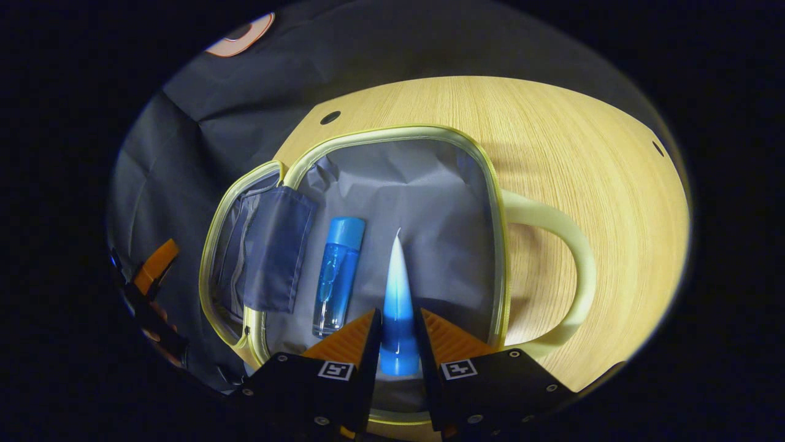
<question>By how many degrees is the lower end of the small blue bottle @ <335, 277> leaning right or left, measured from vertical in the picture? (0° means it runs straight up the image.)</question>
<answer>left by 10°</answer>
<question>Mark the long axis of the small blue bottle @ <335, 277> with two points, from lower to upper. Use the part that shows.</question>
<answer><327, 339> and <348, 216></answer>
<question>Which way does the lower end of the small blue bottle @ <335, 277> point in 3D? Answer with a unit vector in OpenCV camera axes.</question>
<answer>(-0.13, 0.93, -0.33)</answer>
